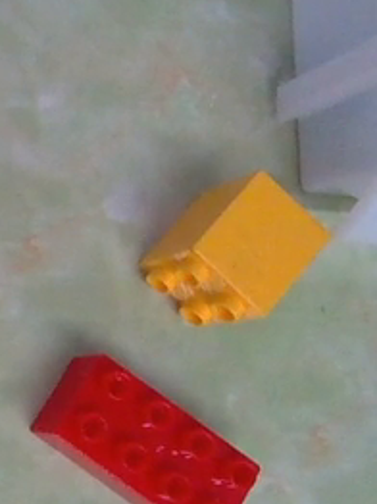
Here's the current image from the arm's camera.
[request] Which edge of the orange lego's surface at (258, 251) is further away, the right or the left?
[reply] The right edge
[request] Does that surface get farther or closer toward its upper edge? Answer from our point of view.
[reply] Farther
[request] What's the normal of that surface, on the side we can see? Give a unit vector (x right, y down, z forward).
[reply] [0.54, -0.18, -0.82]
